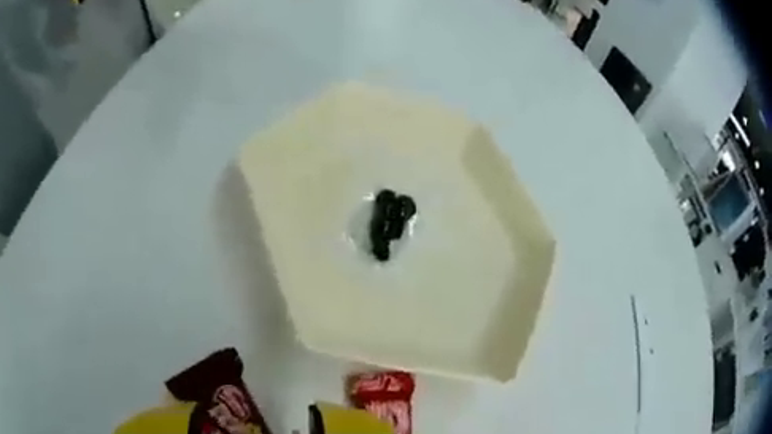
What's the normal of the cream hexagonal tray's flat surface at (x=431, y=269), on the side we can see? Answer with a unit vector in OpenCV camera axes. (0.35, -0.55, -0.76)
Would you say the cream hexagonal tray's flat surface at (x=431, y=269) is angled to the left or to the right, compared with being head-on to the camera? right
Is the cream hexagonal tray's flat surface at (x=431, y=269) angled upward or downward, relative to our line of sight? up
